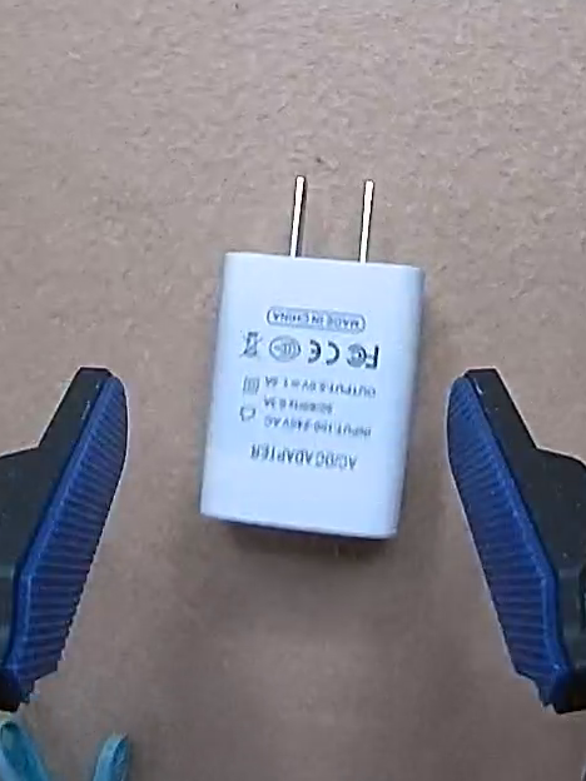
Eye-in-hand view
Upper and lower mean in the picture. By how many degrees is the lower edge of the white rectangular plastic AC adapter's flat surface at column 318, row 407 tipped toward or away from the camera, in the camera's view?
3° away from the camera
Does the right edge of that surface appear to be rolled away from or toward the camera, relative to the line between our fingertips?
toward the camera
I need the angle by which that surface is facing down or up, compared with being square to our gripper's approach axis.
29° up
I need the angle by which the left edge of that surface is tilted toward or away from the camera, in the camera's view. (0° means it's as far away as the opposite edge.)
6° away from the camera
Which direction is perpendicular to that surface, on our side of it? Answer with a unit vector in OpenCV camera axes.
x=-0.14, y=0.02, z=-0.99
